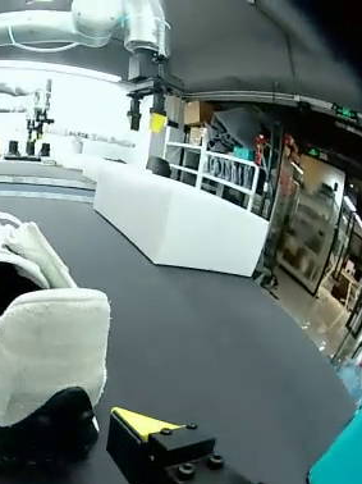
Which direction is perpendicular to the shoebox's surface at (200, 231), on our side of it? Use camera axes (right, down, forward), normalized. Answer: x=0.52, y=0.41, z=-0.75
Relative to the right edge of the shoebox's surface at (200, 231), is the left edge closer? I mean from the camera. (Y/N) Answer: Y
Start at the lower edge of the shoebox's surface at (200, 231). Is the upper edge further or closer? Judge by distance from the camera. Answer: Closer
